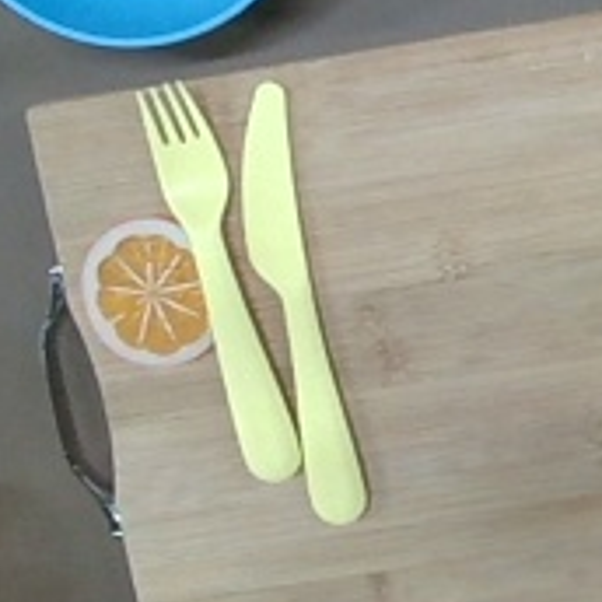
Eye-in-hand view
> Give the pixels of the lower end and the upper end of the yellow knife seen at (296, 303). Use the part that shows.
(346, 523) and (247, 85)
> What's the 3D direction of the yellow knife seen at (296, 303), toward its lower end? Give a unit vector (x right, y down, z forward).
(0.22, 0.96, 0.15)
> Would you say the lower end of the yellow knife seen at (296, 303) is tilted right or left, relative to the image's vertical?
right
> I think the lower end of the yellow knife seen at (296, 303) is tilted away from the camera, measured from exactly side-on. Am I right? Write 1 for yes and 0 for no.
1
